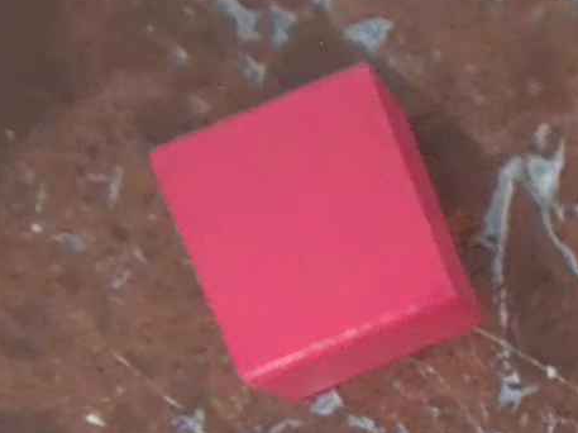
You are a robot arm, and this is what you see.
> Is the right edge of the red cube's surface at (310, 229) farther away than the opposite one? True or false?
False.
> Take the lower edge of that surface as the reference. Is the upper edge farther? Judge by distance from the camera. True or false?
True.
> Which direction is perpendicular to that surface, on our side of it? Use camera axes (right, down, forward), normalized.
x=-0.42, y=-0.26, z=-0.87
